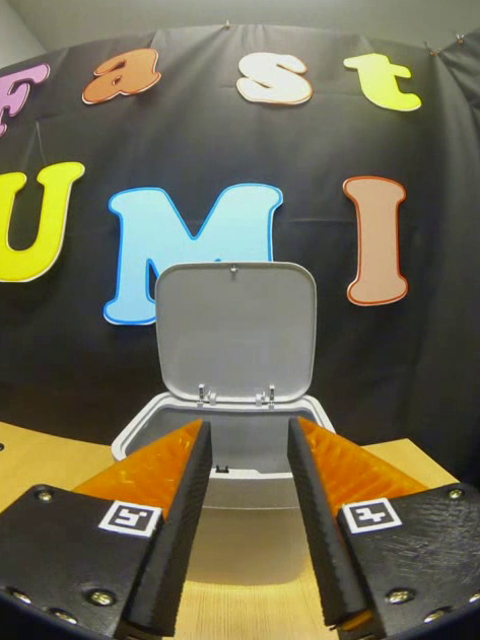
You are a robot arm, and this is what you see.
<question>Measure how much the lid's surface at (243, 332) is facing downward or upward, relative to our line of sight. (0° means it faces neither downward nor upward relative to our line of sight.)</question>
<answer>down by 16 degrees</answer>
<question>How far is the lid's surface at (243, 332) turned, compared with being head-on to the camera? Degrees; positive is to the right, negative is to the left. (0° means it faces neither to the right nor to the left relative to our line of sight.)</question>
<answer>-2</answer>
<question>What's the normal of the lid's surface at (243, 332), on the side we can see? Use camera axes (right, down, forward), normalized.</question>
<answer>(-0.04, 0.23, -0.97)</answer>
